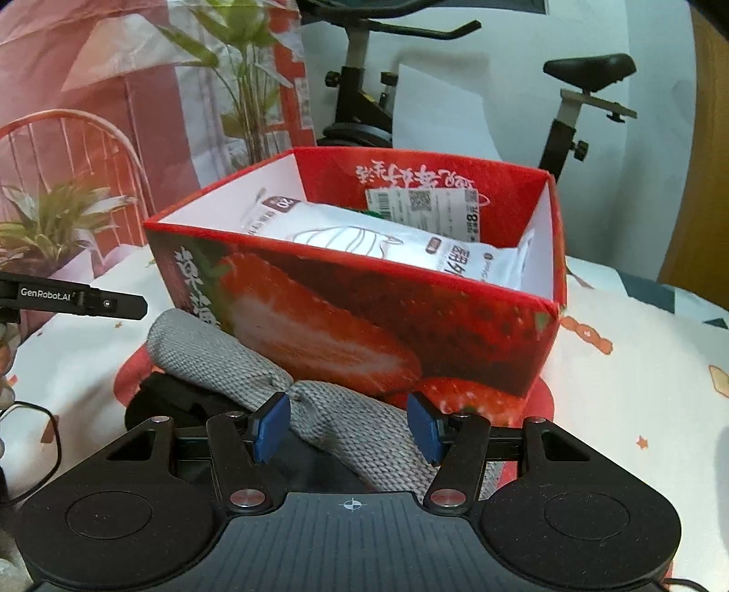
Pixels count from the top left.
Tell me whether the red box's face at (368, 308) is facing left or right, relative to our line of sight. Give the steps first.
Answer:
Normal (right, down, forward): x=-0.45, y=0.54, z=-0.71
Result: Left
